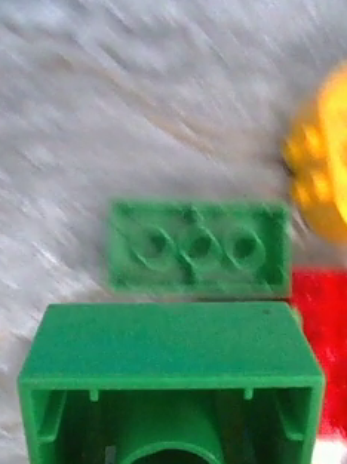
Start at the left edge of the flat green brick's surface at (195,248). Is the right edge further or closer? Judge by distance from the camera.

further

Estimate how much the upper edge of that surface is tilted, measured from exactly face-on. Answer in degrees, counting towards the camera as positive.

-4

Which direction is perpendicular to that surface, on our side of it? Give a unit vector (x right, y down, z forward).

[0.15, -0.09, -0.98]

